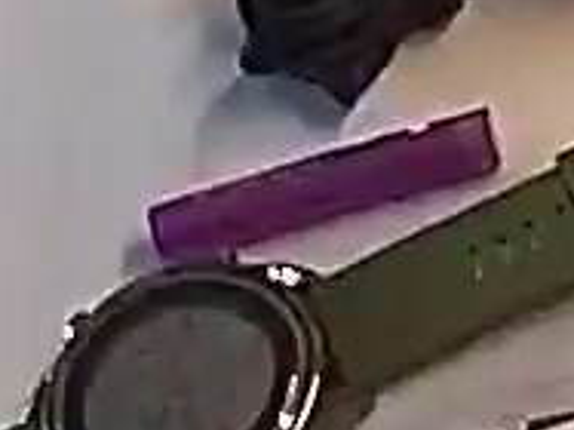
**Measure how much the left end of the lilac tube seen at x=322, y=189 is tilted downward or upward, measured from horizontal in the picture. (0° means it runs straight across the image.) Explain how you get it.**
Ends: left x=149, y=243; right x=497, y=138
Result: down by 17 degrees

